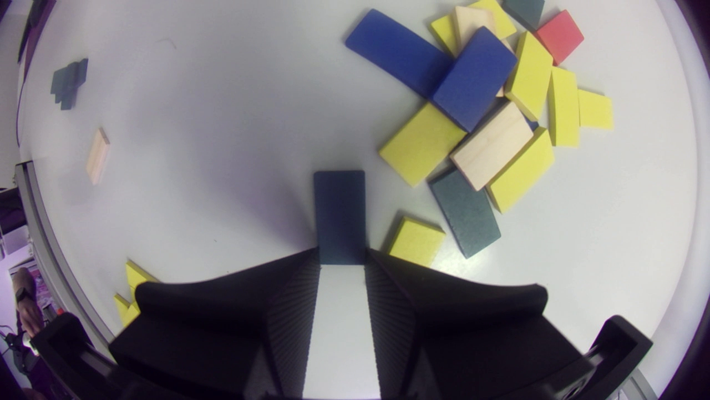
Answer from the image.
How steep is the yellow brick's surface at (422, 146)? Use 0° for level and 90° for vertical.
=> 2°.
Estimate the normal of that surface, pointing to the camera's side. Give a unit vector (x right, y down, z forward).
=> x=-0.05, y=0.27, z=-0.96
